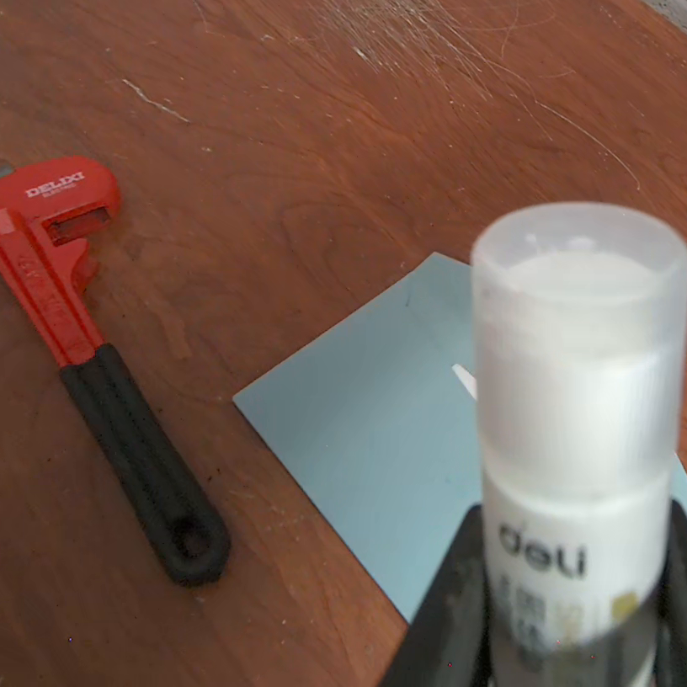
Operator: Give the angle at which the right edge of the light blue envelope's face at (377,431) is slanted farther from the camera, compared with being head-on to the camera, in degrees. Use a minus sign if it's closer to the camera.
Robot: 3
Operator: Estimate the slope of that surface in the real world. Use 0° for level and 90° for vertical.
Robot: 0°
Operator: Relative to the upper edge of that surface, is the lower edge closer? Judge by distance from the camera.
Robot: Yep
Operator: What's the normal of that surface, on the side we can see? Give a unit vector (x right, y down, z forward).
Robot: x=0.01, y=-0.47, z=-0.88
